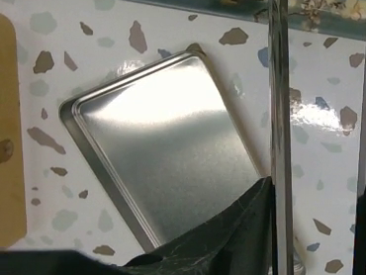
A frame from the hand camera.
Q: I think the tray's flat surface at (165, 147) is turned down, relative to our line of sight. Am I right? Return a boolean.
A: True
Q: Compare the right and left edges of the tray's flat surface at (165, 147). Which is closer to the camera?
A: The right edge
